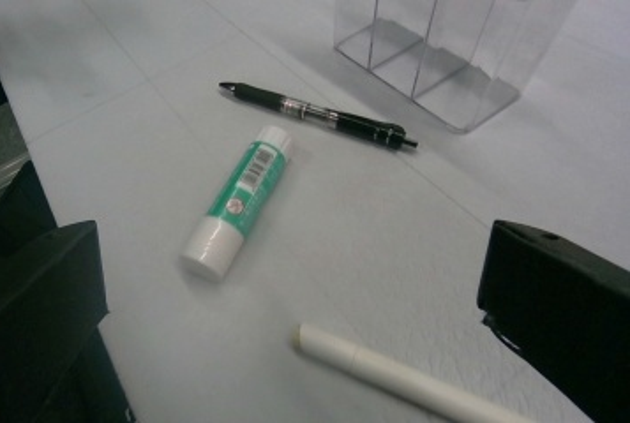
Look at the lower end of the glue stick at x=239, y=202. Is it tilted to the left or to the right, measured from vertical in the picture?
to the left
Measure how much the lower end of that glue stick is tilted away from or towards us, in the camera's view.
26° towards us
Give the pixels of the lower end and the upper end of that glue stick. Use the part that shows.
x=196, y=274 and x=283, y=130
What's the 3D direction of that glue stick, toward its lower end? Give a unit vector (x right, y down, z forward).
[-0.38, 0.78, -0.49]
